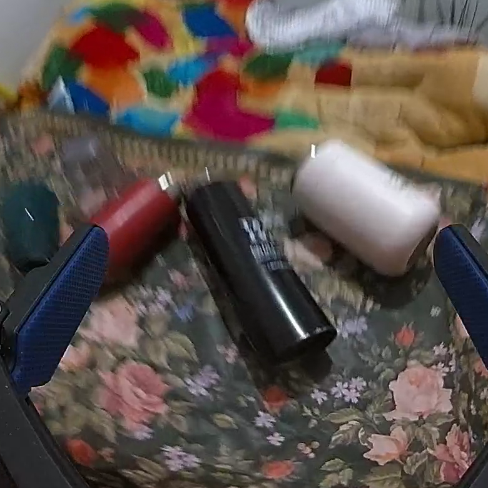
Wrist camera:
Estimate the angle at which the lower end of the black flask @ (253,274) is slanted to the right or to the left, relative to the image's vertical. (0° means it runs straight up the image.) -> right by 30 degrees
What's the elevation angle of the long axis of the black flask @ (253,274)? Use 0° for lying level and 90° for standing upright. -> 3 degrees
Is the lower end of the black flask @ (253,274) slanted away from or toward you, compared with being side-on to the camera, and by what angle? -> toward by 30 degrees
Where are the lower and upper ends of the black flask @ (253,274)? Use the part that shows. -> (305,361) and (204,183)
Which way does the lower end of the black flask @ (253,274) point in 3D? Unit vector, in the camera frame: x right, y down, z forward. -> (0.41, 0.74, -0.54)
